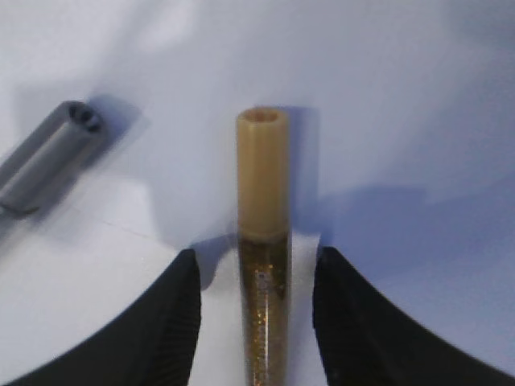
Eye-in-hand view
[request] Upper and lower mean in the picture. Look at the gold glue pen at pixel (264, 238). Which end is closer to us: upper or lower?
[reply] upper
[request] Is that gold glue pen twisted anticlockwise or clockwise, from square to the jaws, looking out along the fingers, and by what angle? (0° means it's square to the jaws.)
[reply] 2° anticlockwise
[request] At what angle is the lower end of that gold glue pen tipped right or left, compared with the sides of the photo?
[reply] 1° right
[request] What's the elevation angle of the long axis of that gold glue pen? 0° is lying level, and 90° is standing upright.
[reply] 2°
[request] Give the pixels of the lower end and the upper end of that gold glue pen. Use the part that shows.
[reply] (267, 385) and (262, 108)
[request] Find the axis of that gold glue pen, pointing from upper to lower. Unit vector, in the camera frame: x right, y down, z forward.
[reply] [0.02, 0.88, 0.48]
